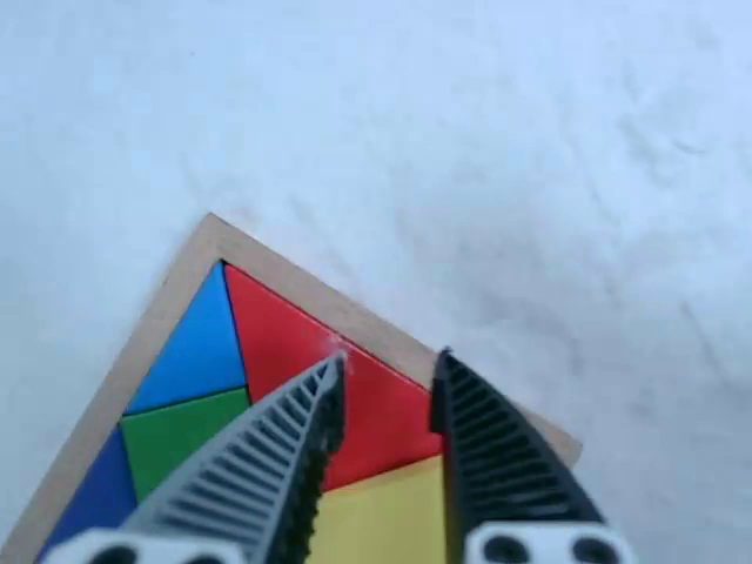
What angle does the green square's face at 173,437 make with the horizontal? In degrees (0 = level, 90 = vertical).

1 degree

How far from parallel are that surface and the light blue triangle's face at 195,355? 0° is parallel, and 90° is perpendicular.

2 degrees

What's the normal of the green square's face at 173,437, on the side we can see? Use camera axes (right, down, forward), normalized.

[-0.01, -0.08, -1.00]

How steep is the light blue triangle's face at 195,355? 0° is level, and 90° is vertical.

1 degree

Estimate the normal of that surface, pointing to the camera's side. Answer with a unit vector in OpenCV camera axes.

[-0.03, -0.10, -0.99]

